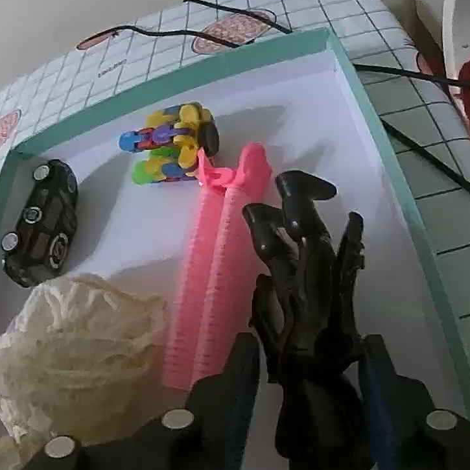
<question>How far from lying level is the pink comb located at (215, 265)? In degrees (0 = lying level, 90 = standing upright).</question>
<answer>2 degrees</answer>
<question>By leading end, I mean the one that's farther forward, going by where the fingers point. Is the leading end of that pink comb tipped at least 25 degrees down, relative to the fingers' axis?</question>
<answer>no</answer>
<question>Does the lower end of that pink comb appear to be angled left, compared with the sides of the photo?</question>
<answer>yes</answer>
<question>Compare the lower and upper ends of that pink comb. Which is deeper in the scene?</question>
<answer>the upper end</answer>
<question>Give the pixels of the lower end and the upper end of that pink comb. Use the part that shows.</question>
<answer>(195, 393) and (240, 138)</answer>
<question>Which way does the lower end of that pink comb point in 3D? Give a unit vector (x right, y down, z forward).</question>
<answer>[-0.15, 0.87, -0.46]</answer>
